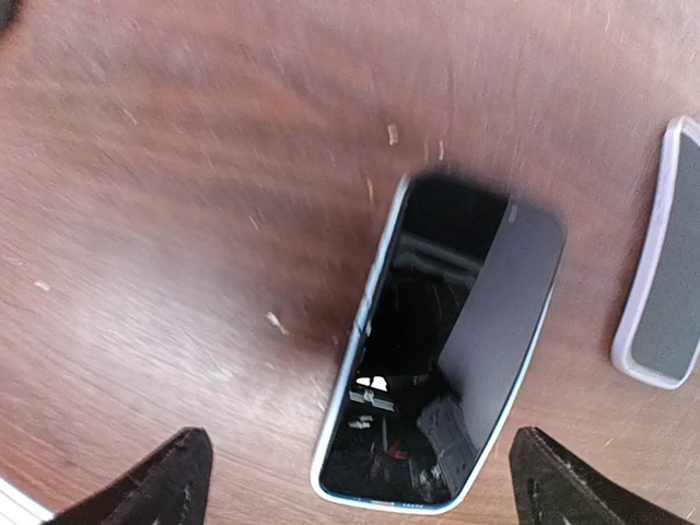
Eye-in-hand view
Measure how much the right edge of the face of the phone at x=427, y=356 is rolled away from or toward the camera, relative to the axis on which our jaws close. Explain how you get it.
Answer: Normal (right, down, forward): (0.04, 0.07, -1.00)
Line between the fingertips: (1.00, -0.02, -0.03)
Result: away by 4°
